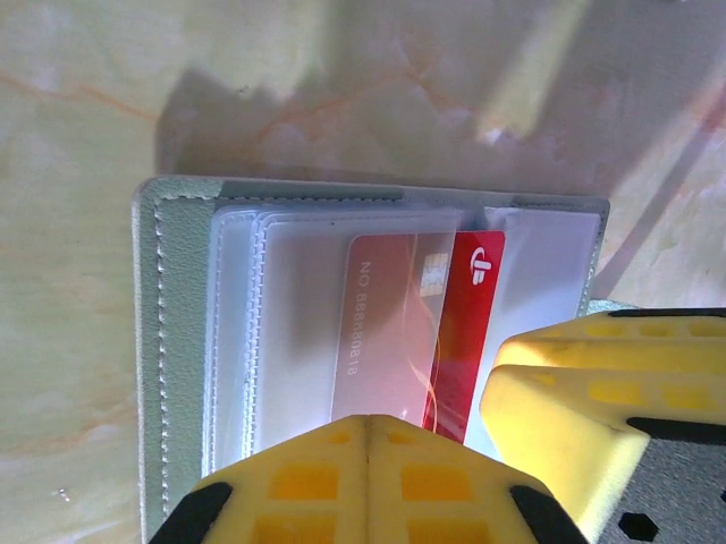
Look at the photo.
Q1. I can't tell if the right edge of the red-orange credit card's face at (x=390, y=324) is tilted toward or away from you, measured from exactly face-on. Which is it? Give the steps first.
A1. Normal (right, down, forward): x=0.63, y=0.25, z=-0.74
Result: Away.

